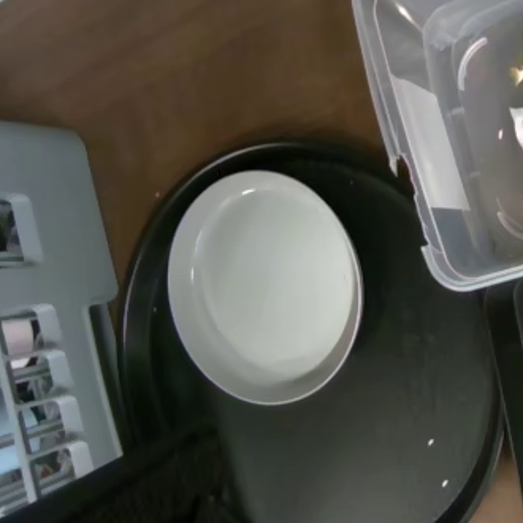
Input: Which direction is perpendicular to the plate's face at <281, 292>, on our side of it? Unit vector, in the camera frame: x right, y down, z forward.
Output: (-0.63, 0.07, -0.77)
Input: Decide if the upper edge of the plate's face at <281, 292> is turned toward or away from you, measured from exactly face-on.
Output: toward
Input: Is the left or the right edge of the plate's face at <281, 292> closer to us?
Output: right
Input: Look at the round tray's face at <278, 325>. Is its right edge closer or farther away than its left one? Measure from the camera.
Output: closer
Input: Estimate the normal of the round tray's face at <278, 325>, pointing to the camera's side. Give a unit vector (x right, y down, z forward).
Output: (-0.64, 0.07, -0.76)
